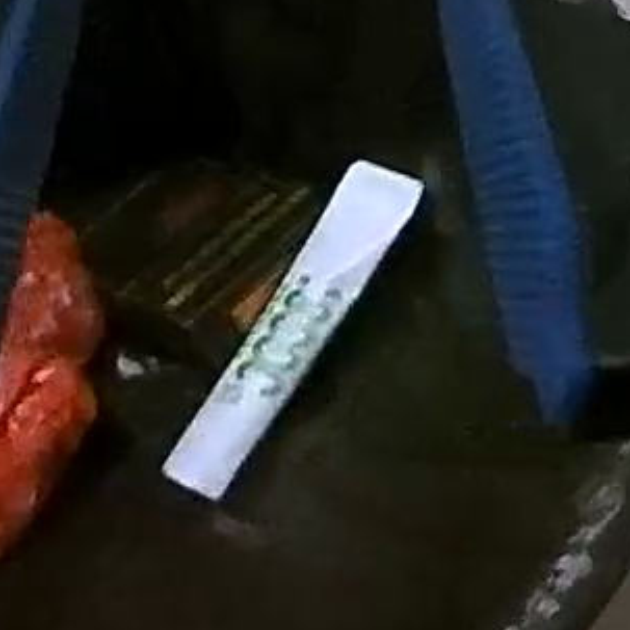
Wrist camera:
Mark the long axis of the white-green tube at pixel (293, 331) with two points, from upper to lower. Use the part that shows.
(396, 167) and (185, 489)
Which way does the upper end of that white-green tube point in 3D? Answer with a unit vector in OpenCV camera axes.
x=0.51, y=-0.85, z=0.13
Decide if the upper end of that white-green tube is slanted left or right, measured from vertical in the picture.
right
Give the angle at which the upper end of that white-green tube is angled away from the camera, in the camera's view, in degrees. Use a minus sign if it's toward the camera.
6
